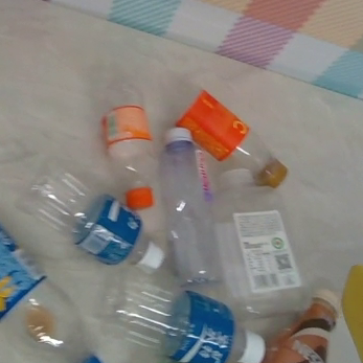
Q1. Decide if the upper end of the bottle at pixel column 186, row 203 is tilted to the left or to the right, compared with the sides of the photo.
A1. Left.

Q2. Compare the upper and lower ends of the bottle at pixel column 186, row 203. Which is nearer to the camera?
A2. Lower.

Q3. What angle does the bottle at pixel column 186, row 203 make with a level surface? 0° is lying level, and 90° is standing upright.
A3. 4 deg.

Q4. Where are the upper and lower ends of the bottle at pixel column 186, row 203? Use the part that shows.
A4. column 173, row 128 and column 200, row 283

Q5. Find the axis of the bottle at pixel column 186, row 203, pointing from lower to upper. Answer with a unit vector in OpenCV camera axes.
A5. (-0.16, -0.95, 0.26)

